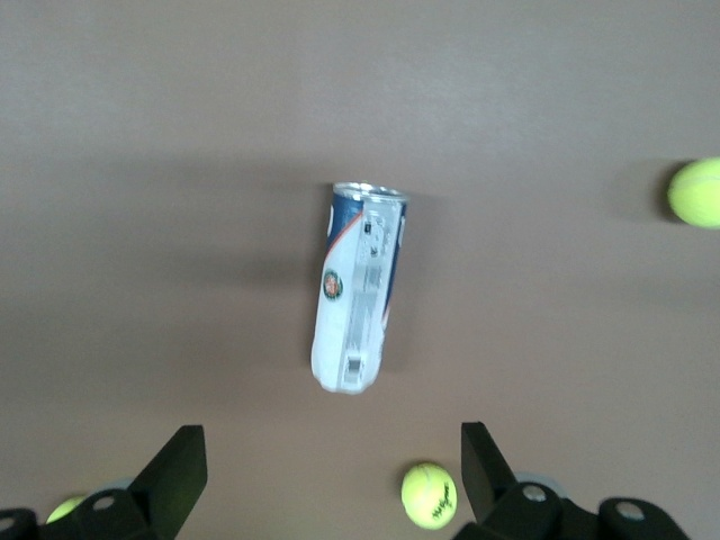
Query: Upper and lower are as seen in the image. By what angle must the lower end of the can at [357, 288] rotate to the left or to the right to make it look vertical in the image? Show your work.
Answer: Ends: lower [341, 393]; upper [373, 185]
Result: Turn it 9° right.
